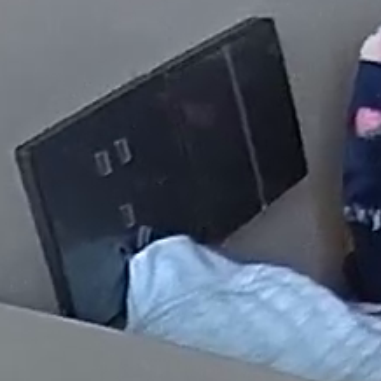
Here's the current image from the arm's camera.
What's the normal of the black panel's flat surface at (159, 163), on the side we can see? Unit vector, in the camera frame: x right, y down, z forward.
[0.77, 0.08, -0.63]

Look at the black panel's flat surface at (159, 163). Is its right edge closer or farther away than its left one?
farther away

